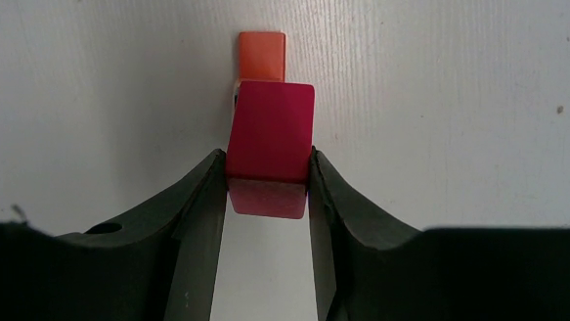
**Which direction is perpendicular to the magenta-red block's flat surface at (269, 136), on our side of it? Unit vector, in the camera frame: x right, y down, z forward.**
(0.03, -0.36, -0.93)

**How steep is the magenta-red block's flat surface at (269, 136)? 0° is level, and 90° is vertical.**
42 degrees

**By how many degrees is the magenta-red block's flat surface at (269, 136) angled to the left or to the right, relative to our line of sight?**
0 degrees

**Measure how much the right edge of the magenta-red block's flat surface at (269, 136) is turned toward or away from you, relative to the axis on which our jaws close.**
Away from me by 2 degrees

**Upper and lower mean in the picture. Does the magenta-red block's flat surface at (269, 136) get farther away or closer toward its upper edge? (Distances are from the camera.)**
Farther away

